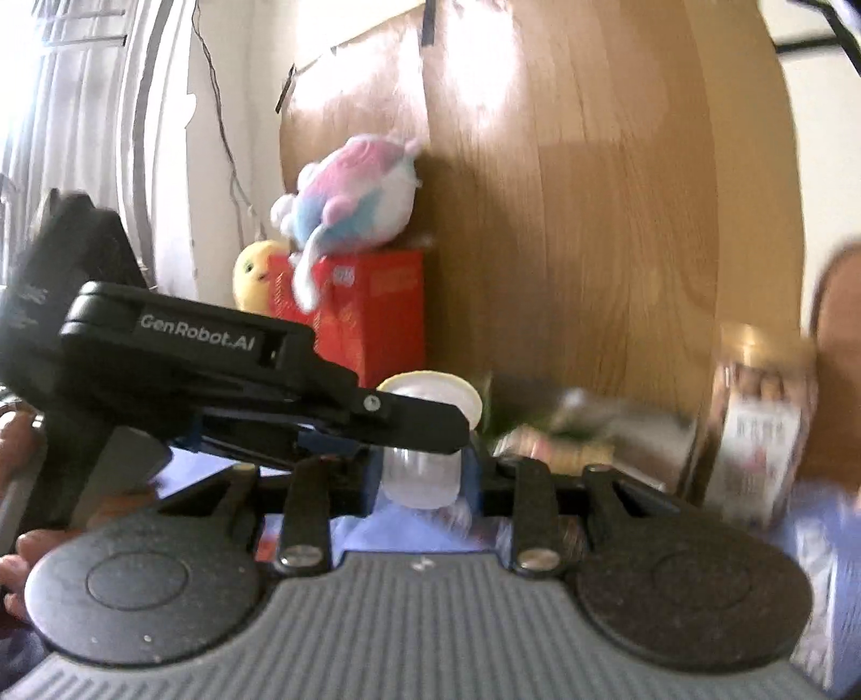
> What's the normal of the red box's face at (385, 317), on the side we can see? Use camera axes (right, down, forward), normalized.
[0.74, 0.16, -0.65]
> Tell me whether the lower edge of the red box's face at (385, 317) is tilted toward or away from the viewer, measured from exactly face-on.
Away
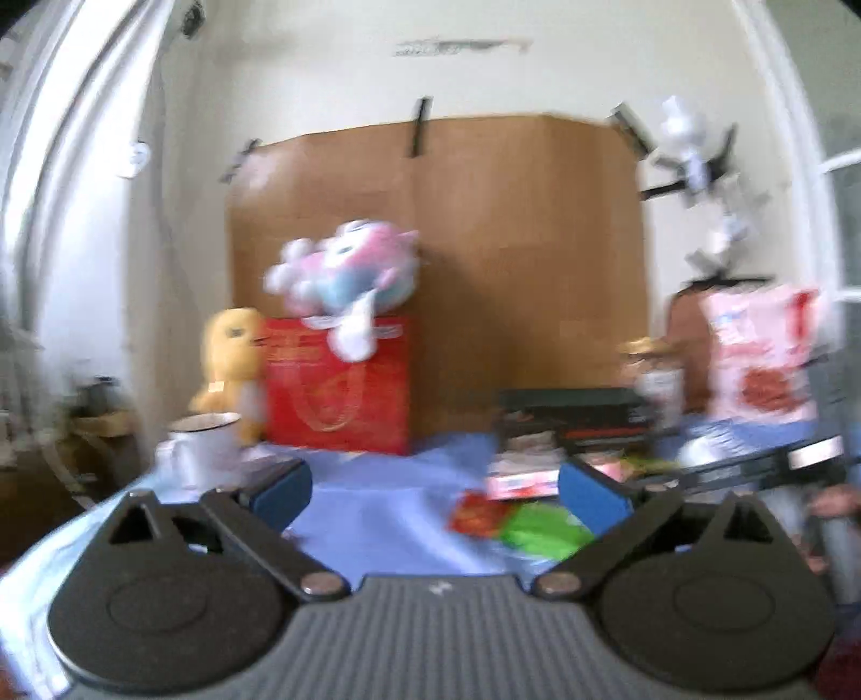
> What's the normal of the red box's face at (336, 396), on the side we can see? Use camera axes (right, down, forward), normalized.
[-0.09, 0.04, -1.00]
